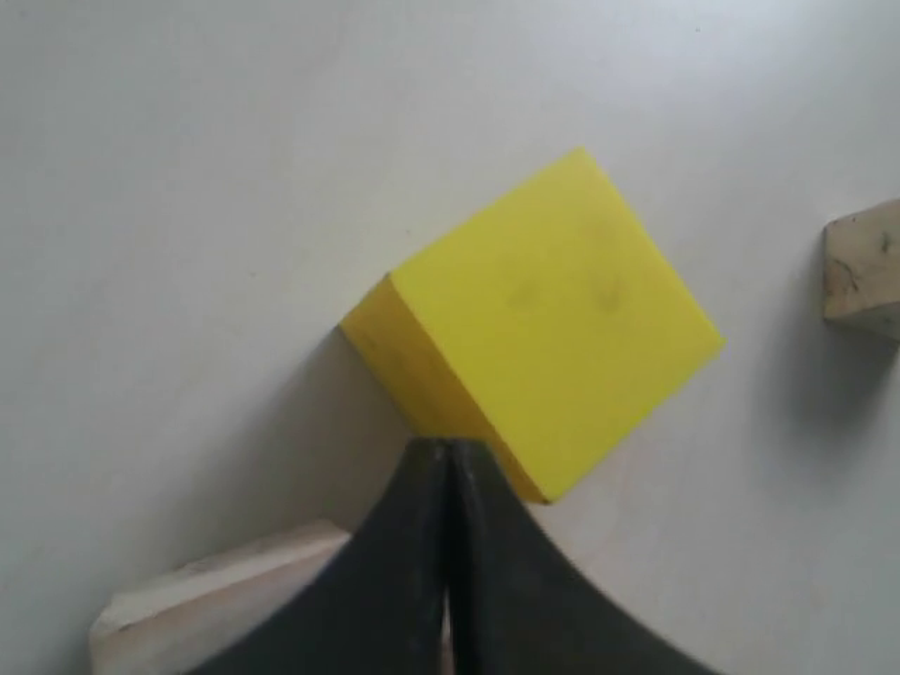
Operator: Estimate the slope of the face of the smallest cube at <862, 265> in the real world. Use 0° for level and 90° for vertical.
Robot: 88°
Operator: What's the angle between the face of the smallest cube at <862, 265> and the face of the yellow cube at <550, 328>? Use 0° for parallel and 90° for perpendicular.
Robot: 87°
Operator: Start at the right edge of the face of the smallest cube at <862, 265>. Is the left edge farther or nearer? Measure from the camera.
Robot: farther
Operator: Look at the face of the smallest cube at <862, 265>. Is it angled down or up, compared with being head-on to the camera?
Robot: up
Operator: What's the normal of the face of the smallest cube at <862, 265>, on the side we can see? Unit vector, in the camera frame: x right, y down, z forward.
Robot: x=-0.91, y=-0.26, z=-0.31
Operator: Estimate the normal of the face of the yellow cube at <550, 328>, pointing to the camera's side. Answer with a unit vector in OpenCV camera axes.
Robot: x=0.32, y=-0.20, z=-0.93
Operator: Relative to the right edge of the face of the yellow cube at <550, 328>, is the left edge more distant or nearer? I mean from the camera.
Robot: nearer
